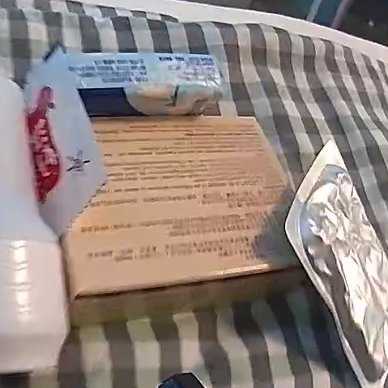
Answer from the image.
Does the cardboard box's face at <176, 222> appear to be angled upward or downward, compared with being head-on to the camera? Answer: upward
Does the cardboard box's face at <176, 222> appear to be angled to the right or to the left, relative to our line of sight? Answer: to the right
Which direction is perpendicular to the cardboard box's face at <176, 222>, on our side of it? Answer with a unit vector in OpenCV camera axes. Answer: x=0.38, y=-0.54, z=-0.75
